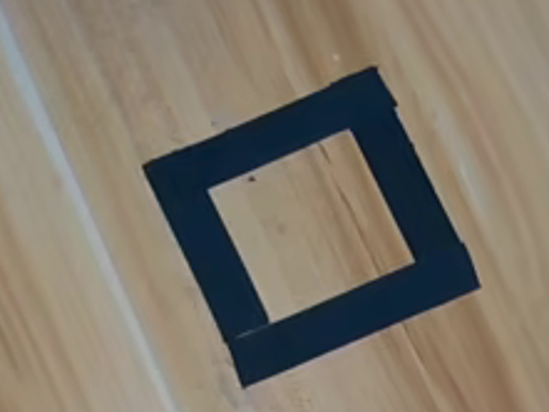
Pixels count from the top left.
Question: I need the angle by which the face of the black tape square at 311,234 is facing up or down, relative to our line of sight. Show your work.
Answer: Normal (right, down, forward): [-0.05, -0.44, -0.90]
Result: 25° up

